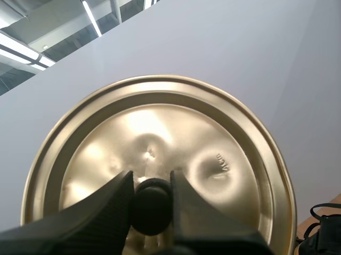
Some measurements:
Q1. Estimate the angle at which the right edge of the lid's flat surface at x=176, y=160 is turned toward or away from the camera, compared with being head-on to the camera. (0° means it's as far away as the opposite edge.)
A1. 3° toward the camera.

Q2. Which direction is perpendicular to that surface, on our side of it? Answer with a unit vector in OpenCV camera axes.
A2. (-0.09, -0.15, -0.99)

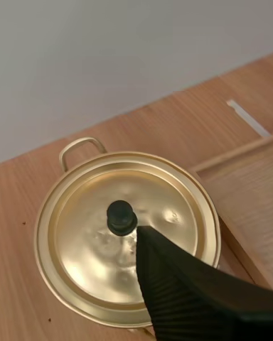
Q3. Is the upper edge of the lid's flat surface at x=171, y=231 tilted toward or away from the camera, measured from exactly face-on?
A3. Away from the camera.

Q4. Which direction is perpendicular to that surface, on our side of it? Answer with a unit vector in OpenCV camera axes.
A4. (-0.05, -0.56, -0.83)

